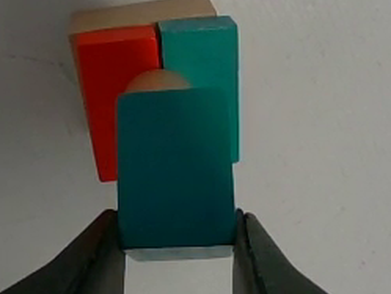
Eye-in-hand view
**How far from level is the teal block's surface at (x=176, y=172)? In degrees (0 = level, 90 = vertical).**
38 degrees

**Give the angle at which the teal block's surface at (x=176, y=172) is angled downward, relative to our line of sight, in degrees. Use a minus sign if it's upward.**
-6

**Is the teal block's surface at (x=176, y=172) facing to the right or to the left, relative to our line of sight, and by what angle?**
3 degrees left

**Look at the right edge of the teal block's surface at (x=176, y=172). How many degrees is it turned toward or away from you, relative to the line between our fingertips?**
1 degree toward

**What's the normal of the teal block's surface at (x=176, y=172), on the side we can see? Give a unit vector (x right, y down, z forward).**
[-0.03, -0.15, -0.99]

